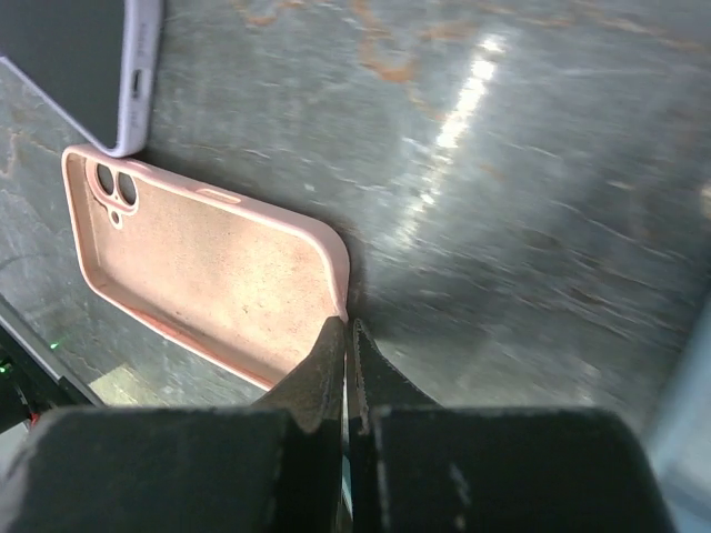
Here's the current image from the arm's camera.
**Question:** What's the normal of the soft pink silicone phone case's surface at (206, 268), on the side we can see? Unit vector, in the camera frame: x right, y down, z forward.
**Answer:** [-0.52, 0.36, -0.77]

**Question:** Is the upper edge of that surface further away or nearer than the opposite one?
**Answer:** nearer

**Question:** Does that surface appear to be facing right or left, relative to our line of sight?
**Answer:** left

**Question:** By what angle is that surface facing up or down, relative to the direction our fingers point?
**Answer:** 24 degrees up

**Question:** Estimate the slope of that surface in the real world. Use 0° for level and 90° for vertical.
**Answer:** 0 degrees

